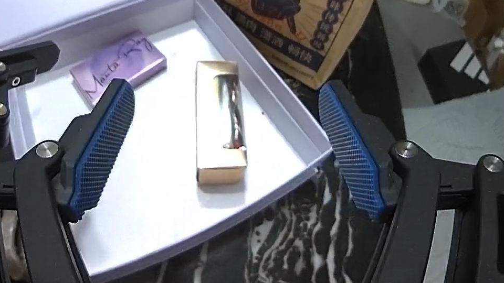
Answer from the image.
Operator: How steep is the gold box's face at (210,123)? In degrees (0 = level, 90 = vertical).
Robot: 2 degrees
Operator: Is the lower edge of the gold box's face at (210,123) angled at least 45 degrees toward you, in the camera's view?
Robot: no
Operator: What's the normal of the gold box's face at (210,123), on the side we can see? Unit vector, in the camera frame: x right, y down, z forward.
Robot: [0.16, -0.40, -0.90]
